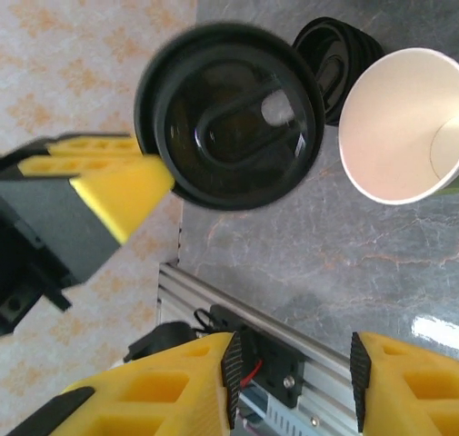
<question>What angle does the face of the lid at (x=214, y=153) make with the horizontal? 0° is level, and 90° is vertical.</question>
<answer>60°</answer>
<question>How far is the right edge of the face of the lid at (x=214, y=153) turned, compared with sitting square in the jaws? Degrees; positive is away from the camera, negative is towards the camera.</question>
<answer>10</answer>
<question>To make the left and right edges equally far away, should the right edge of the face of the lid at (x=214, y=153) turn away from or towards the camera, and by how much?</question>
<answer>turn it away from the camera by 2°</answer>
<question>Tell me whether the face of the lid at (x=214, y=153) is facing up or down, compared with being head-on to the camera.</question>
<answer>down</answer>
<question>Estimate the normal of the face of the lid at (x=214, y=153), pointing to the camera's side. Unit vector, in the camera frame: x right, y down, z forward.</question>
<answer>[0.00, 0.38, -0.93]</answer>
